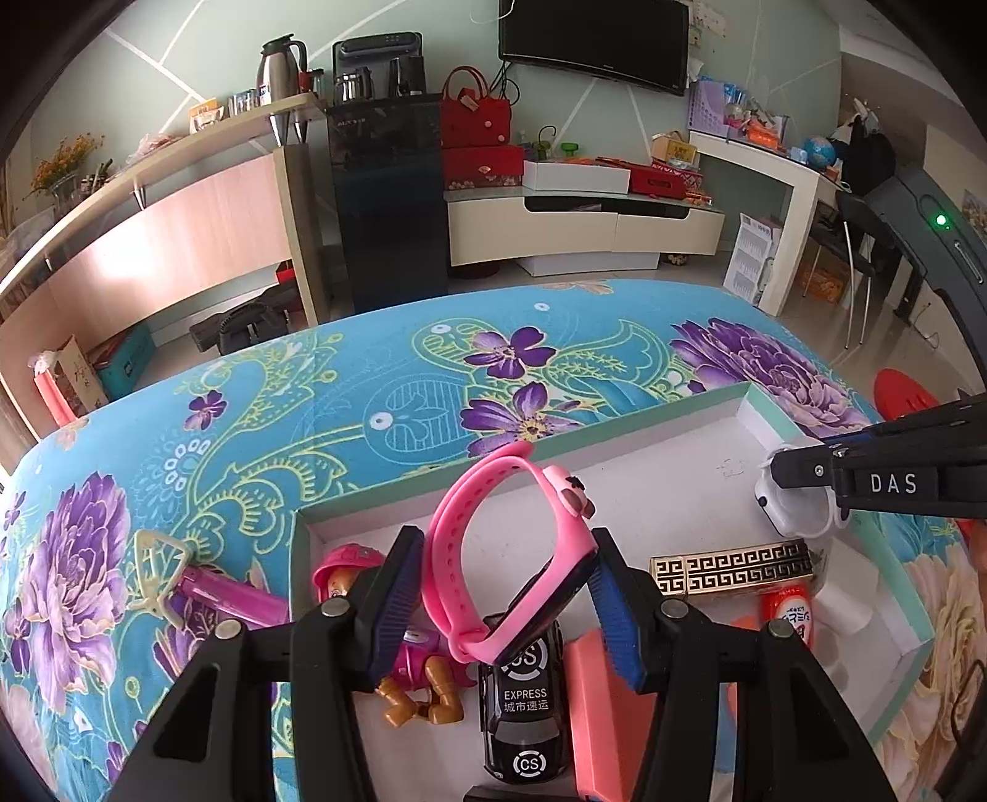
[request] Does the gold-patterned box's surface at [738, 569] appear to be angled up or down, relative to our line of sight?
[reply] up
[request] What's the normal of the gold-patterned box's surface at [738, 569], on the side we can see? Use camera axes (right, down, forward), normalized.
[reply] x=-0.31, y=-0.72, z=-0.62
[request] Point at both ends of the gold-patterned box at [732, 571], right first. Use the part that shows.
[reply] [812, 558] and [650, 579]
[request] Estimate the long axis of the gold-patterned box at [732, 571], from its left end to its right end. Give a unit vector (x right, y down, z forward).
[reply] x=0.94, y=-0.11, z=-0.33
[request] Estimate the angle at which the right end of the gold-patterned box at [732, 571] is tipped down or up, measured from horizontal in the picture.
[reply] up by 7°
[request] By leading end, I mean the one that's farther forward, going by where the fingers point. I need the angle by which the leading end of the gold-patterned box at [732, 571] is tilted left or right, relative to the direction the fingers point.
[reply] left by 73°
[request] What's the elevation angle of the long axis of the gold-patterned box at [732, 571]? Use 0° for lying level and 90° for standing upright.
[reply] 17°
